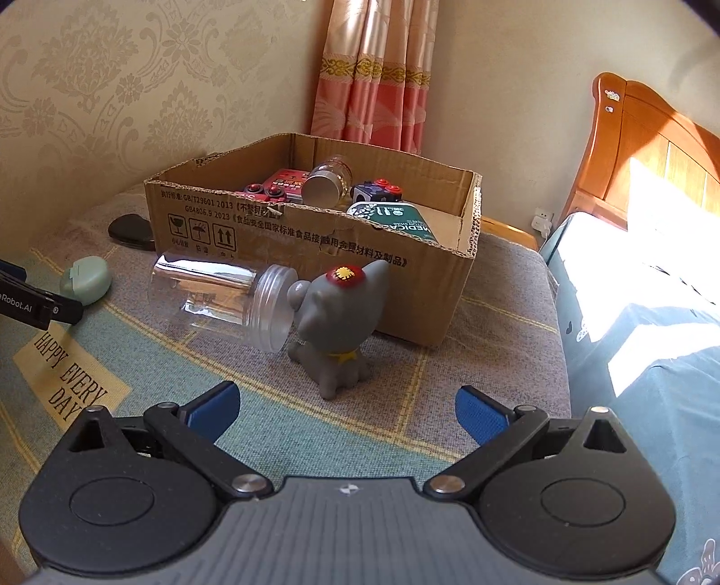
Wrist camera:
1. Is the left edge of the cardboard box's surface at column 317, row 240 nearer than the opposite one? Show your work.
Normal (right, down, forward): [-0.31, 0.54, -0.78]
Result: No
